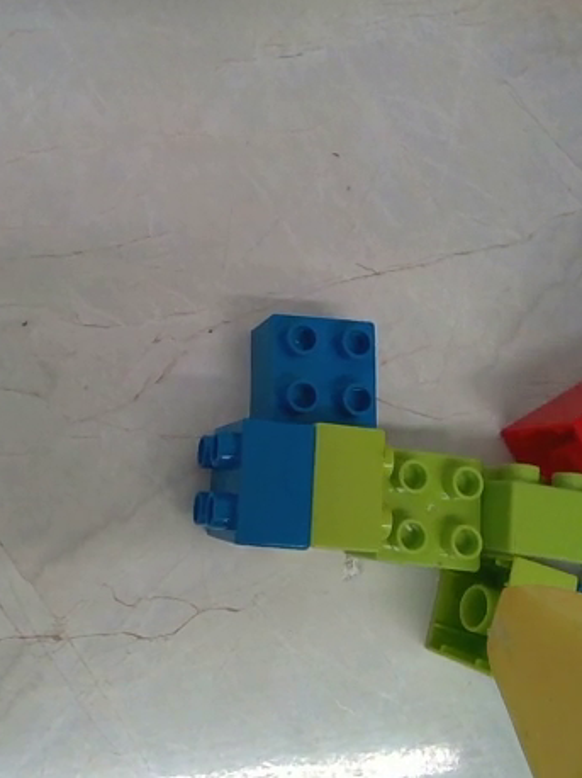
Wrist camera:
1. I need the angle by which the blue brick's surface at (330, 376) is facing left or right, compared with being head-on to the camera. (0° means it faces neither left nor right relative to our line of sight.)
Right by 22°.
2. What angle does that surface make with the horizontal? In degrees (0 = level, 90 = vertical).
3°.
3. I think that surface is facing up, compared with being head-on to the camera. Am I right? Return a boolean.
True
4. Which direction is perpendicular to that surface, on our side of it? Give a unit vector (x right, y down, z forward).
(0.31, -0.17, -0.94)
